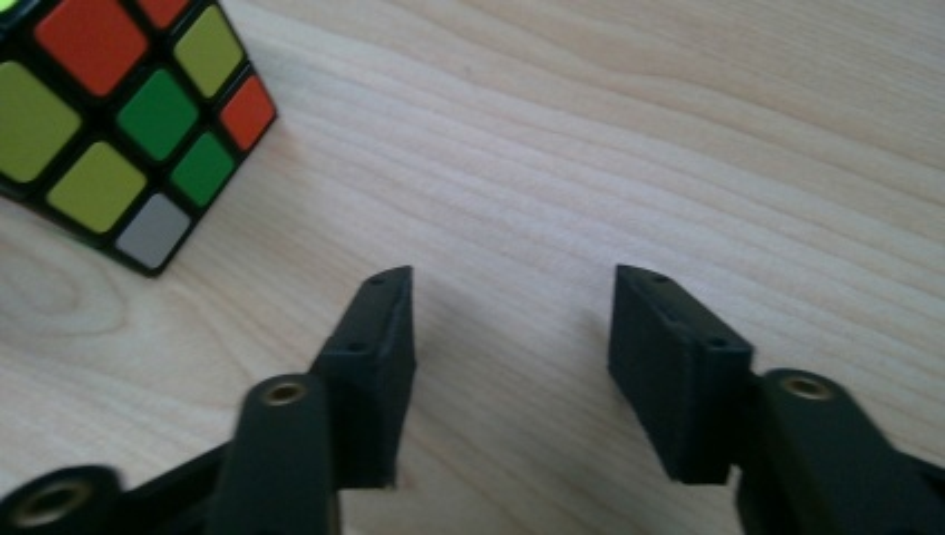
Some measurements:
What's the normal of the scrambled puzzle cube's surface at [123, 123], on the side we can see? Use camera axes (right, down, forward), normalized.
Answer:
[0.90, 0.37, -0.23]
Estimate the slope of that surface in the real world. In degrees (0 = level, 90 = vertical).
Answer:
85°
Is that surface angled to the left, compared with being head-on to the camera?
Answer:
no
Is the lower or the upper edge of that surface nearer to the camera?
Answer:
the upper edge
